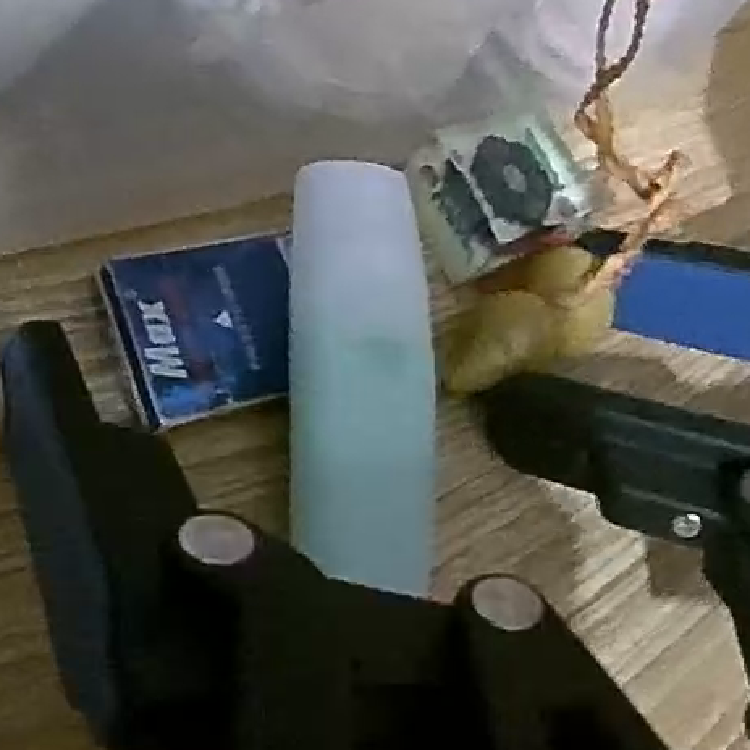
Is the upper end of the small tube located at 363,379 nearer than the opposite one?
no
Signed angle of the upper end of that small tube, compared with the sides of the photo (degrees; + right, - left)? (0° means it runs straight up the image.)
-1
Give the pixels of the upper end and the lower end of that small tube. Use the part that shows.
350,157 and 359,600
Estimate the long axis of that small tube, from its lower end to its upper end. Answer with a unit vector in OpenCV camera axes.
[-0.06, -0.98, 0.20]
